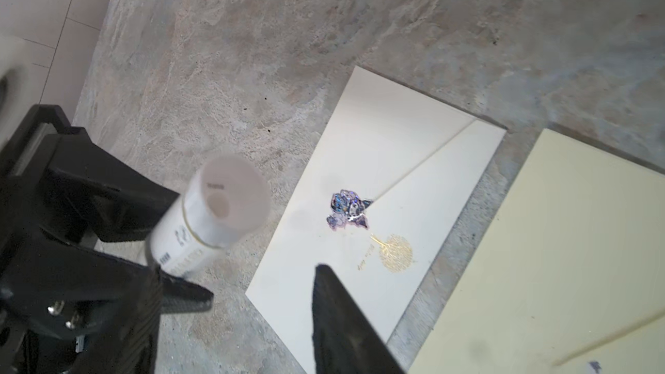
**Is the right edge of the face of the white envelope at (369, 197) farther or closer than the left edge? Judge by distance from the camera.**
closer

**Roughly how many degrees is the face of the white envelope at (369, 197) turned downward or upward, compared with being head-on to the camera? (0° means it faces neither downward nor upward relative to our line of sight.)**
downward by 2 deg

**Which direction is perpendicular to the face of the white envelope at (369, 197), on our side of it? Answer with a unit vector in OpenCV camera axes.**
[-0.44, 0.01, -0.90]

